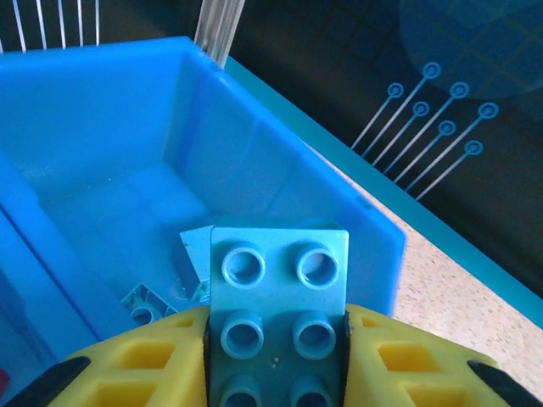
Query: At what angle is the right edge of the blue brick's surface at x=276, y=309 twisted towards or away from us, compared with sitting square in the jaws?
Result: Away by 4 degrees.
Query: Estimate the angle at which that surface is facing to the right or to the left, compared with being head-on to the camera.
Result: Right by 4 degrees.
